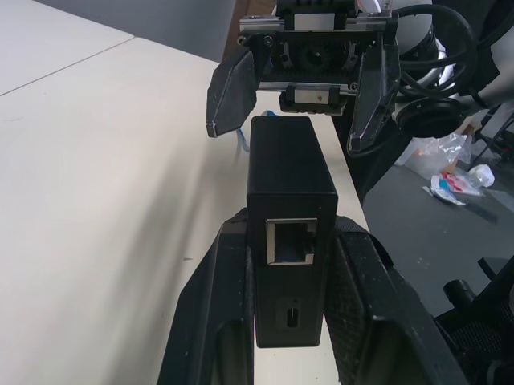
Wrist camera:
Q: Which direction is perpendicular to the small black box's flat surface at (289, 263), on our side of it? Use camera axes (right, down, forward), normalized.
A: x=0.01, y=0.41, z=-0.91
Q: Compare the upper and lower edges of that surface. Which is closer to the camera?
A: Upper.
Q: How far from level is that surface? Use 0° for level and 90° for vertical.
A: 78 deg.
